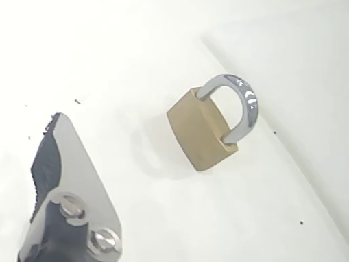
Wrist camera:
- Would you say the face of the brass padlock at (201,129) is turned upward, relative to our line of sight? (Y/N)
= N
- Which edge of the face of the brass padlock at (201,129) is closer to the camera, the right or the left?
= right
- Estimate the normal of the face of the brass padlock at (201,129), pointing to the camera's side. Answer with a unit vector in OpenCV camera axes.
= (-0.74, 0.18, -0.65)
